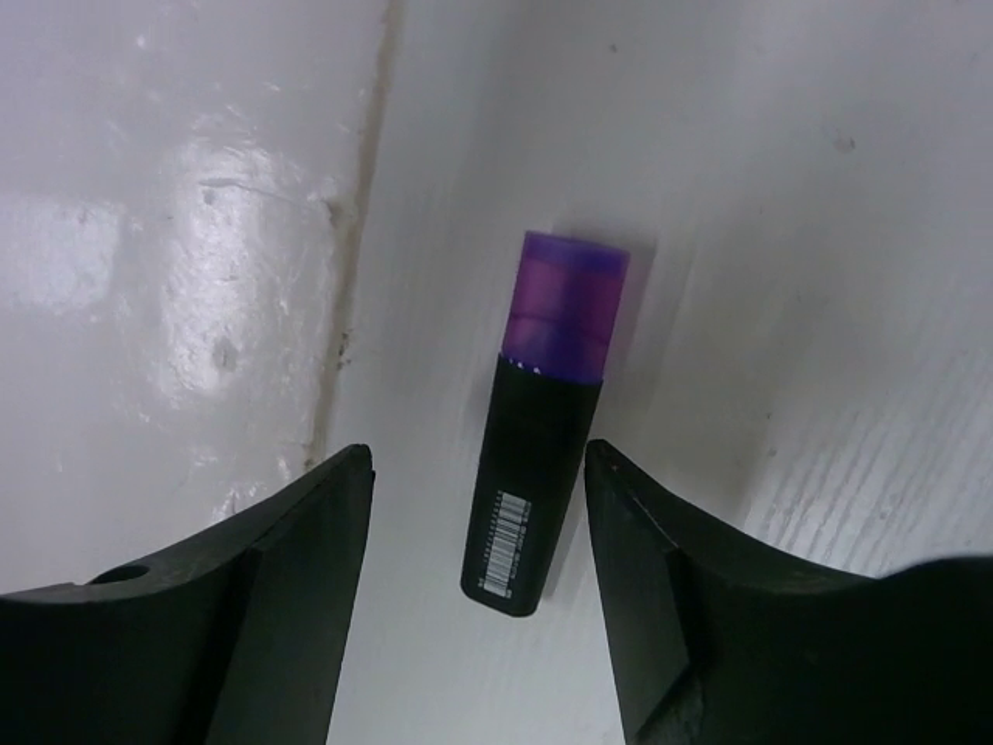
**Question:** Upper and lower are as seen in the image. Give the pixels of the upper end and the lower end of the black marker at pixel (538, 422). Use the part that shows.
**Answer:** (582, 240) and (493, 610)

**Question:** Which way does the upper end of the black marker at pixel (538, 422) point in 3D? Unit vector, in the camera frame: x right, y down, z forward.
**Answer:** x=0.20, y=-0.93, z=-0.32

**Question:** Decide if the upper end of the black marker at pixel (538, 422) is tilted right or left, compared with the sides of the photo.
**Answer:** Right

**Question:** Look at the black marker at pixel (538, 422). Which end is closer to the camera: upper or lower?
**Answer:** The upper end

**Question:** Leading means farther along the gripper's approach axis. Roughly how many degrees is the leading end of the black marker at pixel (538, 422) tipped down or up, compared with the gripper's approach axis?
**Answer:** Up by 59 deg

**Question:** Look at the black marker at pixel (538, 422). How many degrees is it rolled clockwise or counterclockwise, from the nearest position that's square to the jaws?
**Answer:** Clockwise by 14 deg

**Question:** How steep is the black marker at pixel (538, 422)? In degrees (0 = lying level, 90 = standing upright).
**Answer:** 2 deg

